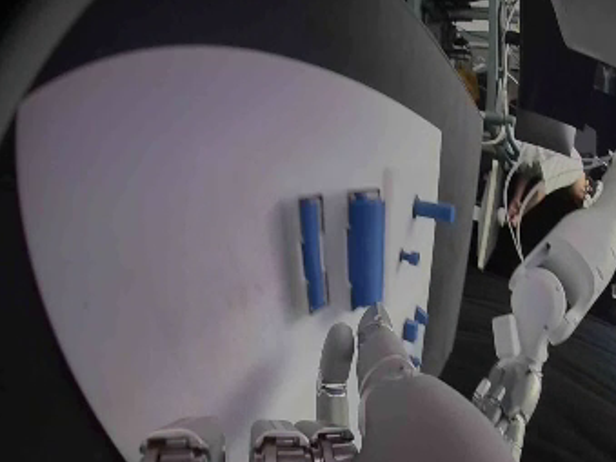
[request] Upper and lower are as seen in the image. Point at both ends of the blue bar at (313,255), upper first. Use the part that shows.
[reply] (309,198) and (318,310)
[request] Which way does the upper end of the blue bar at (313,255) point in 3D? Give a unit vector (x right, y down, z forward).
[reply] x=-0.11, y=-0.99, z=-0.12
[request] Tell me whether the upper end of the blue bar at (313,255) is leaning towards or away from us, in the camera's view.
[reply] Towards
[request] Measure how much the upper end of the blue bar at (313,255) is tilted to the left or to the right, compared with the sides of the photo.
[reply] 5 degrees left
